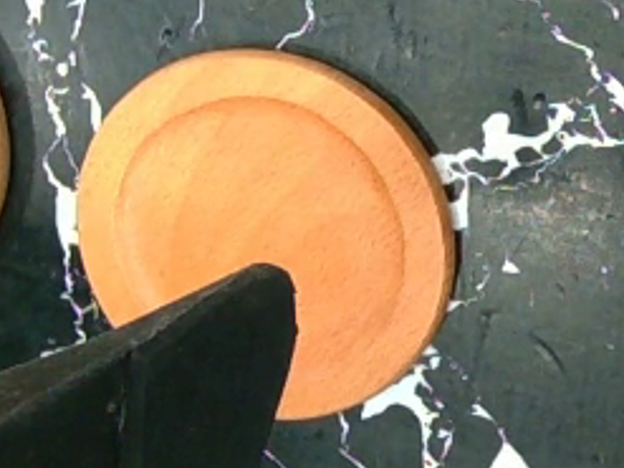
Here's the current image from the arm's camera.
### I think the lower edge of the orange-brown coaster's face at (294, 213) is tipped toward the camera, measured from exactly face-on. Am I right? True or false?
False.

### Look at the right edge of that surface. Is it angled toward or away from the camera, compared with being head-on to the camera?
Toward the camera.

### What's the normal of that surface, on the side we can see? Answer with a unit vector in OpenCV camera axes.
(-0.39, 0.31, -0.87)

